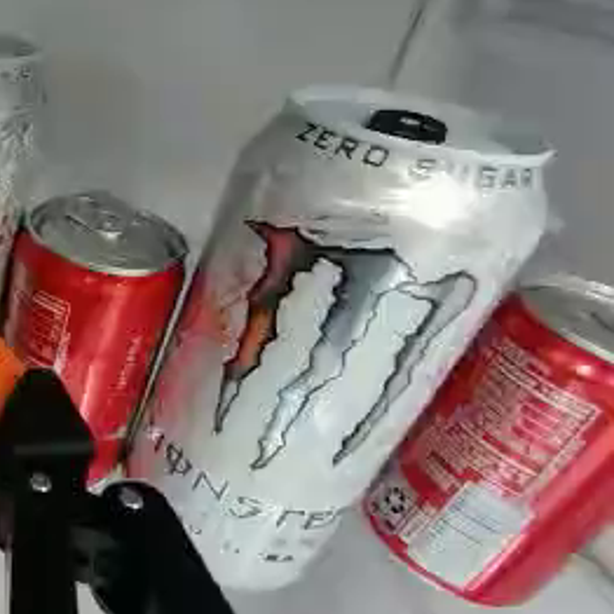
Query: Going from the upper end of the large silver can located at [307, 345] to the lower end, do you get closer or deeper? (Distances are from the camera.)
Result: Deeper
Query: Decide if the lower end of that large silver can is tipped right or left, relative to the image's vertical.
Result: Left
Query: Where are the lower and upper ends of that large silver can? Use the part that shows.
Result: [193, 566] and [429, 97]
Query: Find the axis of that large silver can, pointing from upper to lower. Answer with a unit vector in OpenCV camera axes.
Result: x=-0.36, y=0.86, z=0.37
